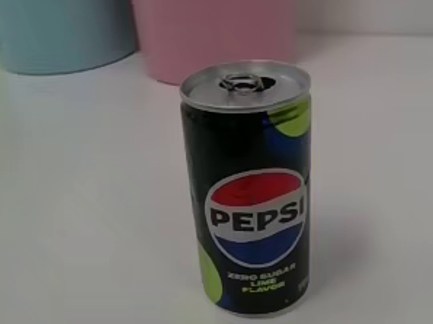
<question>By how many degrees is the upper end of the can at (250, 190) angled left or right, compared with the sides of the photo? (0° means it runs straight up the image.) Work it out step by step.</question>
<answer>Ends: upper (244, 61); lower (257, 316)
Result: 3 deg left.</answer>
